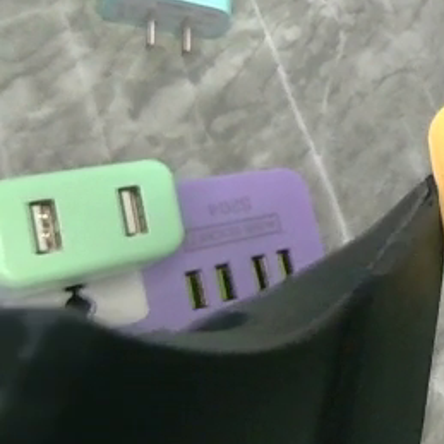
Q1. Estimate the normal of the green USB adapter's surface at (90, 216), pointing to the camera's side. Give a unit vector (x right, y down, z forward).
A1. x=0.27, y=-0.13, z=-0.95

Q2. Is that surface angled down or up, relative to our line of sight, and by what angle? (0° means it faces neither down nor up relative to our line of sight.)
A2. 8° up

